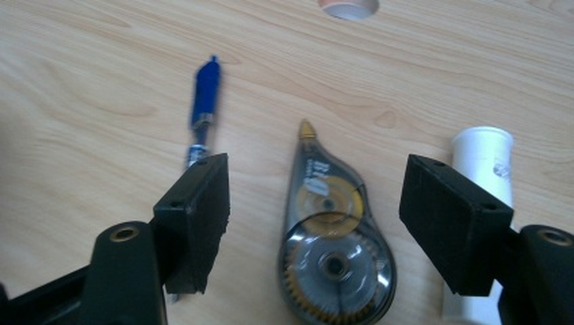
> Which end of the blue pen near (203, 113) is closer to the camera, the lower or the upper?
Lower
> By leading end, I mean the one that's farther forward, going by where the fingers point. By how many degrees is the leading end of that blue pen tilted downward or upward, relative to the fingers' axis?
Up by 42°
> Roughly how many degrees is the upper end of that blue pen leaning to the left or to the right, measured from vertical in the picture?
Right by 8°
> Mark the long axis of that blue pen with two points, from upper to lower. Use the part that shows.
(211, 55) and (195, 168)
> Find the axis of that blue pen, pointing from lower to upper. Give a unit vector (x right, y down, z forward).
[-0.04, -0.86, 0.51]
